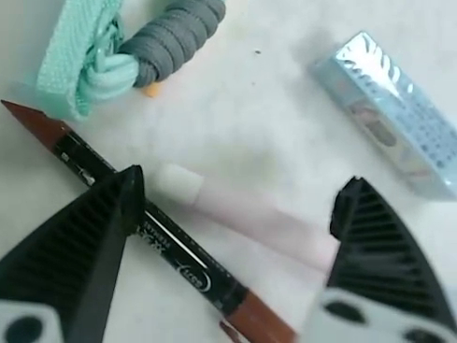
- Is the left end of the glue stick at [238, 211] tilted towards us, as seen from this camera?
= Yes
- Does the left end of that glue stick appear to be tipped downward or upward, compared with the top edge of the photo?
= Upward
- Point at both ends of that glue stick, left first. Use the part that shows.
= [152, 170] and [334, 257]
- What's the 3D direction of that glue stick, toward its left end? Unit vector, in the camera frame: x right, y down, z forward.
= (-0.90, -0.42, -0.12)
